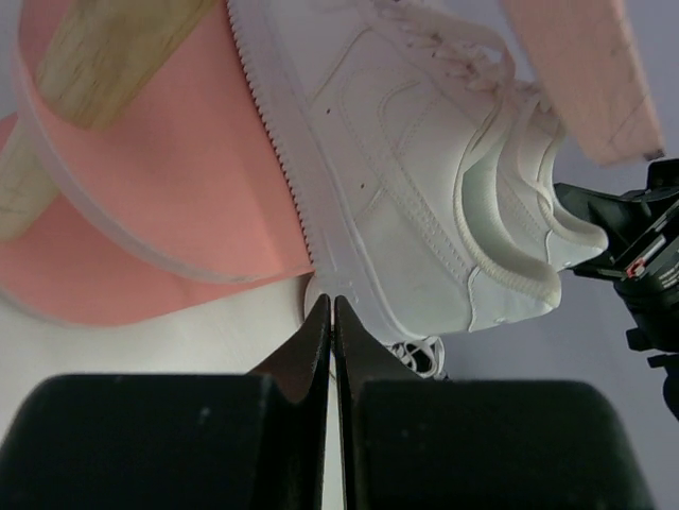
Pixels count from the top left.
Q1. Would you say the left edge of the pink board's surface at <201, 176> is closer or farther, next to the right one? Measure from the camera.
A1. Closer.

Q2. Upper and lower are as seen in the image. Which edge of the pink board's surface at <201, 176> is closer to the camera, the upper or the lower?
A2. Lower.

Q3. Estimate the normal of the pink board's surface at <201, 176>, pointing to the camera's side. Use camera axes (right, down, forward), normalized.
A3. (0.72, -0.26, -0.64)

